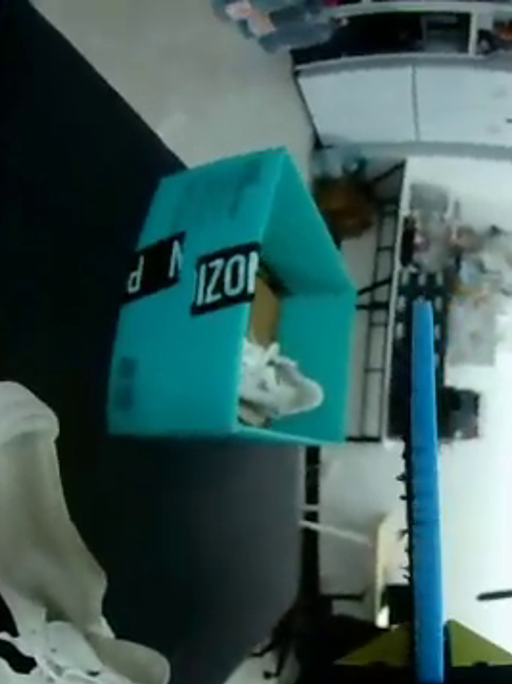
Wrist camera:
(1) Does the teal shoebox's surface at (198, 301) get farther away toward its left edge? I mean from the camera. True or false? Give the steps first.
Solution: Normal (right, down, forward): [-0.44, -0.26, -0.86]
Result: True
